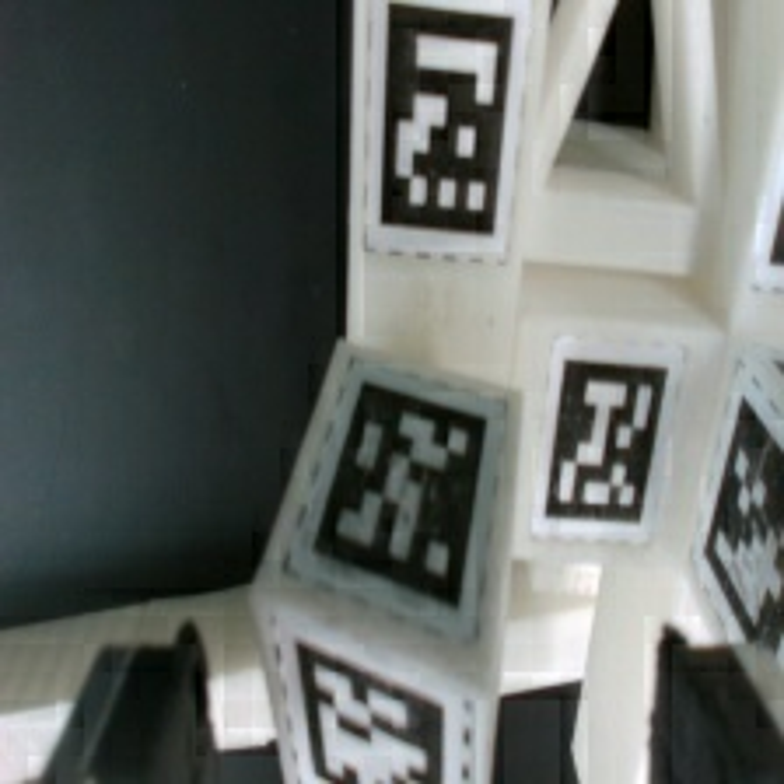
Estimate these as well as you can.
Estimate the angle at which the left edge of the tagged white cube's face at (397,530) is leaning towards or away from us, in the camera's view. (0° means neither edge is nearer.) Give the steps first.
Normal (right, down, forward): (-0.07, -0.73, -0.68)
Result: away from us by 5°

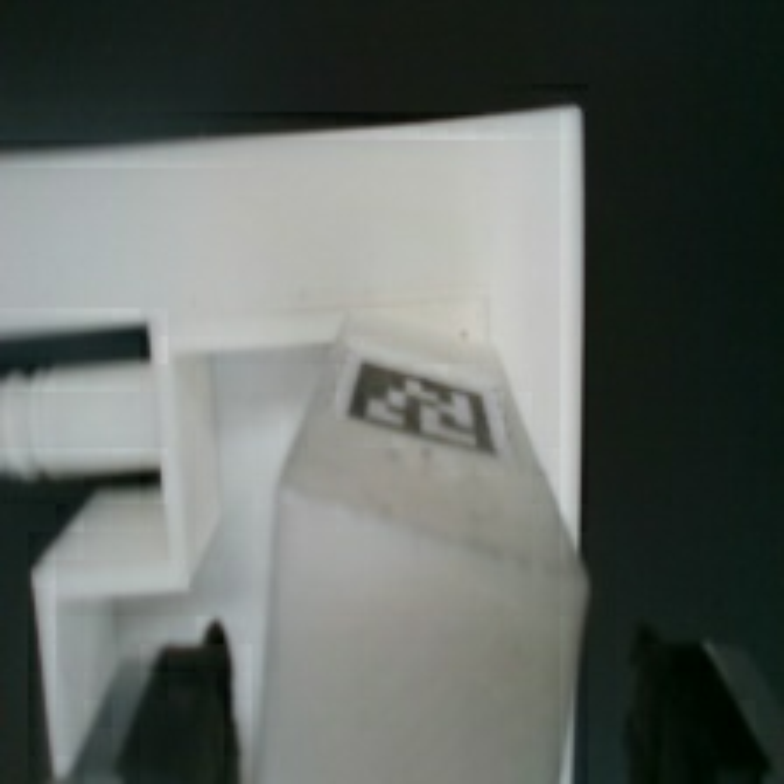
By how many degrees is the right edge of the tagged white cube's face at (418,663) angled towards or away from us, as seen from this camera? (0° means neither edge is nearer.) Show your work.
Normal (right, down, forward): (0.02, 0.21, -0.98)
Result: away from us by 4°

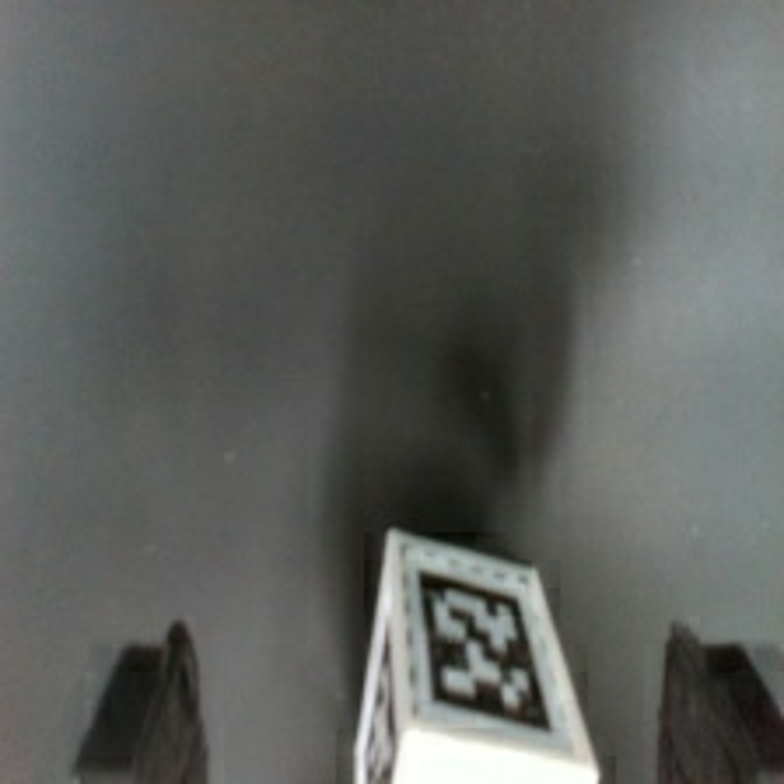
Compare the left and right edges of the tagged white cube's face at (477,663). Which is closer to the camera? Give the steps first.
Normal (right, down, forward): (0.21, -0.90, -0.38)
Result: the left edge

